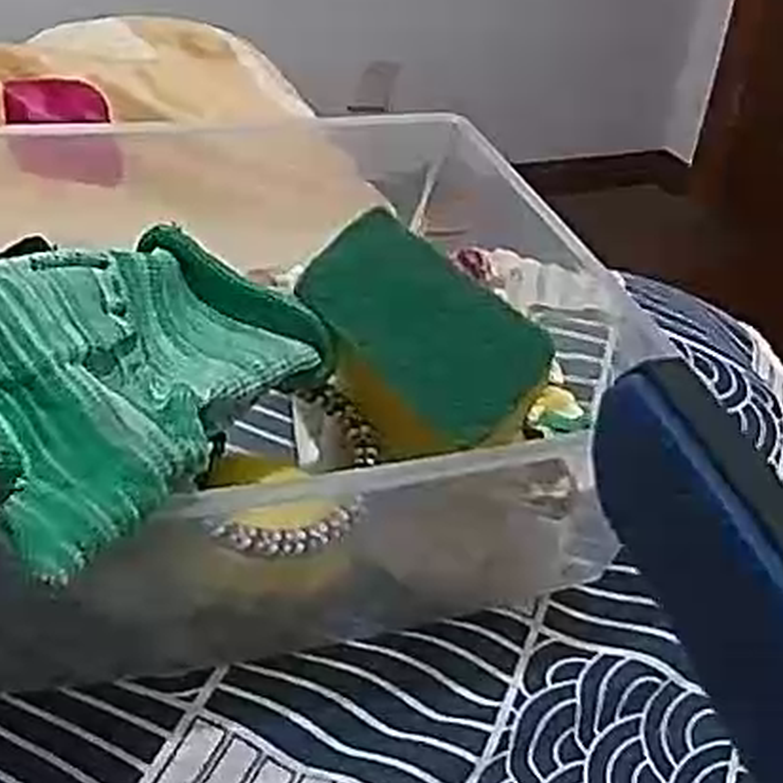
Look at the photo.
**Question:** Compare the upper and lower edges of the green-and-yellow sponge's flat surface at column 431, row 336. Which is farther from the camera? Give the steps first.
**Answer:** Normal (right, down, forward): [0.03, -0.28, -0.96]
Result: Upper.

